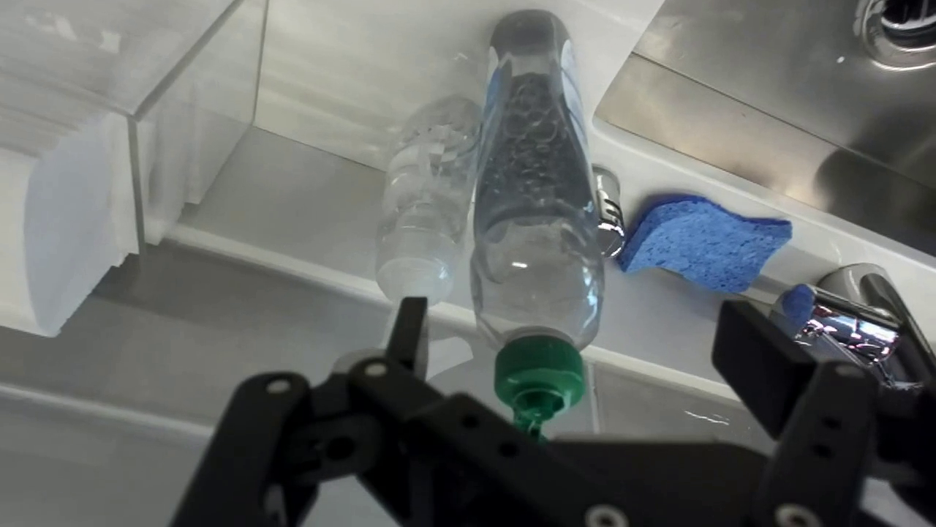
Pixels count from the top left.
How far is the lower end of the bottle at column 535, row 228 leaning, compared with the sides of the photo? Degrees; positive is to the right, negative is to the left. 3
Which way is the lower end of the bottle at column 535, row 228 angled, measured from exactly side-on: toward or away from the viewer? Toward
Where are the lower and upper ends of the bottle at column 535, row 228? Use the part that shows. column 545, row 436 and column 526, row 10
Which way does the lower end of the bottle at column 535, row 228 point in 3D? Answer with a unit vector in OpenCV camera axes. x=-0.03, y=0.86, z=-0.50
